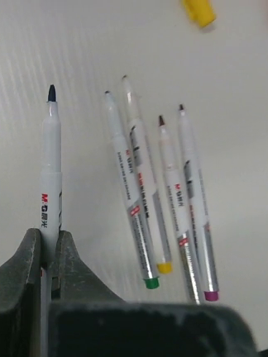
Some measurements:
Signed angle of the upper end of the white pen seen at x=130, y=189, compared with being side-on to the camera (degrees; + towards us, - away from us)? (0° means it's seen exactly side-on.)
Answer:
4
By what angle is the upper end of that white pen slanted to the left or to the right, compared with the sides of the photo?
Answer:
Left by 13°
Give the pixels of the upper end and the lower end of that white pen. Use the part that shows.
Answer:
x=107, y=91 and x=153, y=288
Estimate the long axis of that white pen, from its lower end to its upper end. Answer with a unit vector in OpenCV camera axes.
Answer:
[-0.23, -0.97, -0.04]
